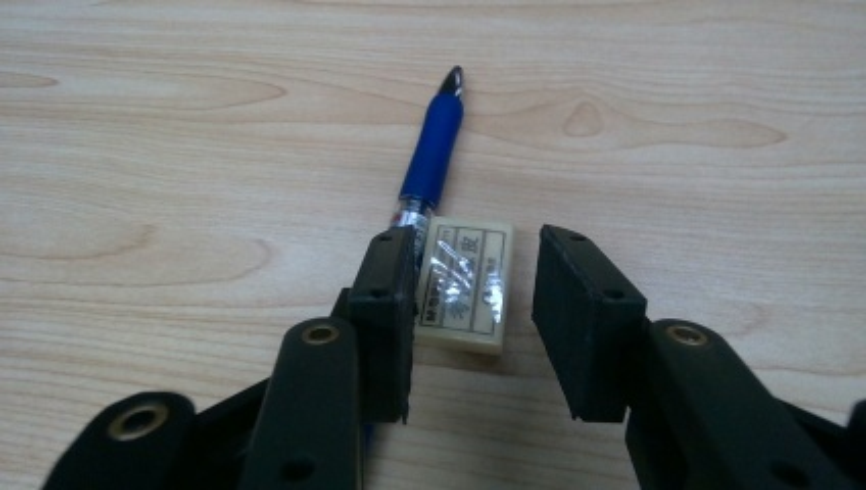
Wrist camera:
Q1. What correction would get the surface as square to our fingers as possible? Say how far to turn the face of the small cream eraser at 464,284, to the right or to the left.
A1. turn it 8° right

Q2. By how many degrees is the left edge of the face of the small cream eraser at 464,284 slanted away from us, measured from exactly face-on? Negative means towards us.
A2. 2

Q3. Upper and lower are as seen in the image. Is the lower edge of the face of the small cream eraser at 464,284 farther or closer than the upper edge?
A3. closer

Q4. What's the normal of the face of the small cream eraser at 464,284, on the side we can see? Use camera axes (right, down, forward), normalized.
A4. x=-0.09, y=-0.43, z=-0.90

